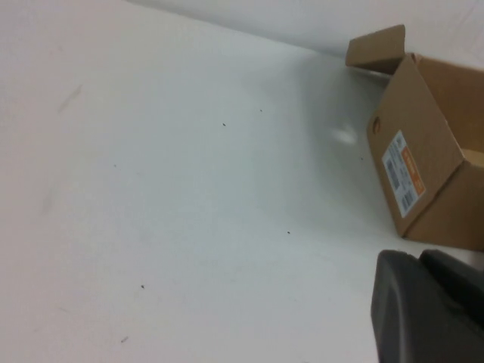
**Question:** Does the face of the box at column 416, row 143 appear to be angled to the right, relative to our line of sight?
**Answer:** no

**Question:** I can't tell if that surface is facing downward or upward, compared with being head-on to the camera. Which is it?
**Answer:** up

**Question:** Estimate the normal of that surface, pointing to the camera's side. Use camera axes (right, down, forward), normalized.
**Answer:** [-0.97, -0.18, -0.18]

